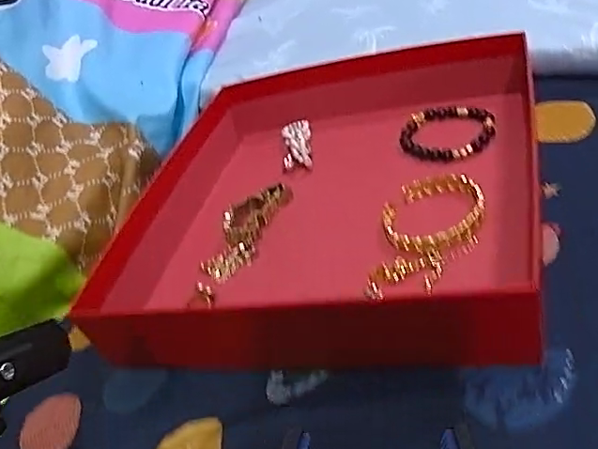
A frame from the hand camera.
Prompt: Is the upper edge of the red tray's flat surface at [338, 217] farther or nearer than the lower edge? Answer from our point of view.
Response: Farther.

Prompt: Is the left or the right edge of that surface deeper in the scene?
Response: The left edge.

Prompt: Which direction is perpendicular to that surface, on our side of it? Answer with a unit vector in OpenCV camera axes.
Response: (-0.36, -0.73, -0.58)

